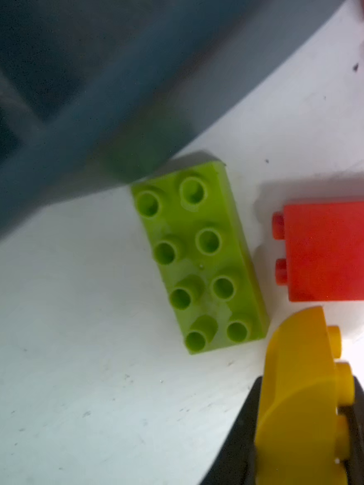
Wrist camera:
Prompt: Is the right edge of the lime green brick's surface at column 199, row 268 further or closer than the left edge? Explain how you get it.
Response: Normal (right, down, forward): (-0.46, 0.25, -0.85)
Result: closer

